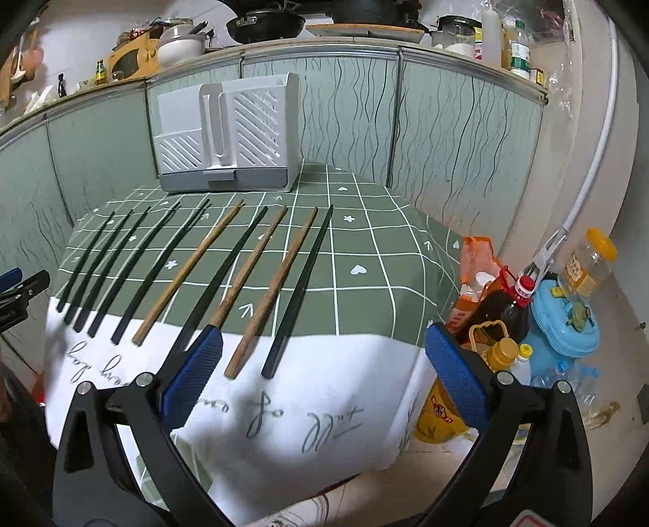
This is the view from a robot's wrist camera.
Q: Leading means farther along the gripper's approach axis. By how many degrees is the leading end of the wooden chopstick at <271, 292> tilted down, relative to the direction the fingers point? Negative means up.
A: -24
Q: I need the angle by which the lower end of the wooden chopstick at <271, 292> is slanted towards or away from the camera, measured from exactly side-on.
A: 45° towards
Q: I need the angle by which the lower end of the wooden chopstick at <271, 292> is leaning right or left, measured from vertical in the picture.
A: 27° left
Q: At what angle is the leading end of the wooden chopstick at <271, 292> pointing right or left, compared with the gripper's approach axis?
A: 14° right
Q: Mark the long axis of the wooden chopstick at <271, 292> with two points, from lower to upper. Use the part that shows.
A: <228, 378> and <317, 207>
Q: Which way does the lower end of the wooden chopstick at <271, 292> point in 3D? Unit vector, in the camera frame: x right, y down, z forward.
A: [-0.22, 0.62, -0.76]
